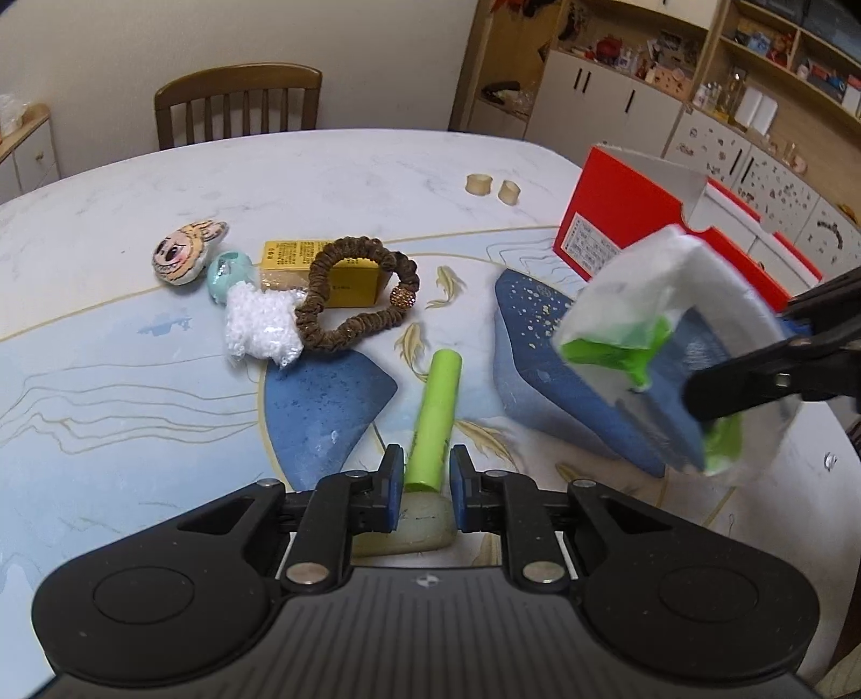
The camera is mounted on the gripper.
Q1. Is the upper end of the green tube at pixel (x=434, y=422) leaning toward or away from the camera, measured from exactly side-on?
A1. away

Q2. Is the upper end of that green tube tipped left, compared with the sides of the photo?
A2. no

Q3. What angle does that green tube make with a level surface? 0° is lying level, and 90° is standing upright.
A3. 3 degrees

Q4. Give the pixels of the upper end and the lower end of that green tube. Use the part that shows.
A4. (x=447, y=349) and (x=421, y=494)

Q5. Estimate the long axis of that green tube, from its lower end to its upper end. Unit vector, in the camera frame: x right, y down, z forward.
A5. [0.15, -0.65, 0.74]

